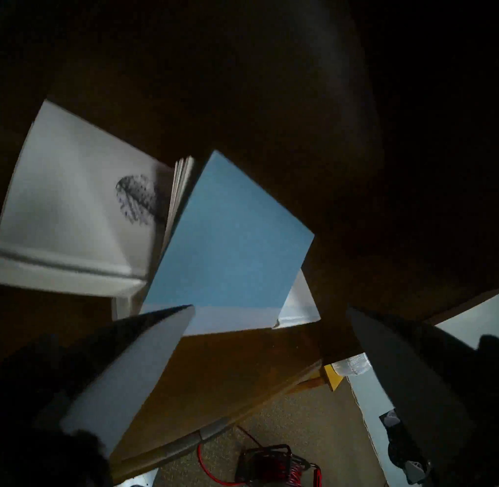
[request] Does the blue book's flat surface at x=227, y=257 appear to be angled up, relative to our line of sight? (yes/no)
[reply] No
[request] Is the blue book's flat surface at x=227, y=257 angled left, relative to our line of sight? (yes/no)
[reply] No
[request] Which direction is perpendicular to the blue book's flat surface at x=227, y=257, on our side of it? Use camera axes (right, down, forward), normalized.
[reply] (0.72, 0.37, -0.59)
